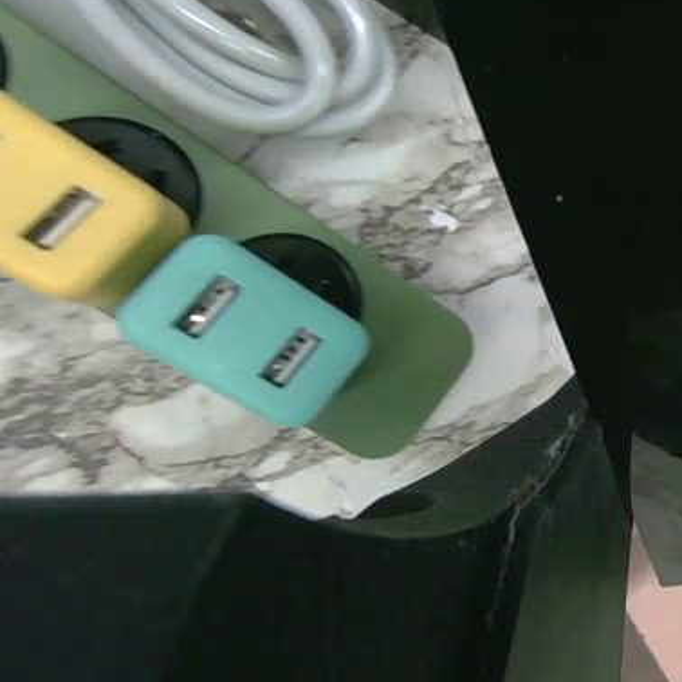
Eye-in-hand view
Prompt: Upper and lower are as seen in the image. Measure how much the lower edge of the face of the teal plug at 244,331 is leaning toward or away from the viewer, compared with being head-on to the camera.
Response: 1° toward

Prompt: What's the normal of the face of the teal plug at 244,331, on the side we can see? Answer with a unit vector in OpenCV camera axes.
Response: x=0.05, y=0.00, z=-1.00

